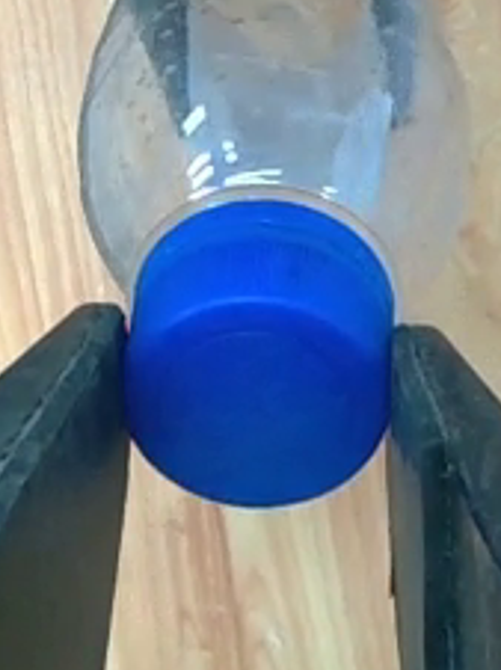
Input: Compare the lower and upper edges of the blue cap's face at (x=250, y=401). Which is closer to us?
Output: the upper edge
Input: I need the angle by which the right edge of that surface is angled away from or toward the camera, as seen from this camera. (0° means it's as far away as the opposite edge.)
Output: 2 deg toward the camera
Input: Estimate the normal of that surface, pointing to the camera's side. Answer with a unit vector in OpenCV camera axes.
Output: [-0.03, 0.50, -0.87]
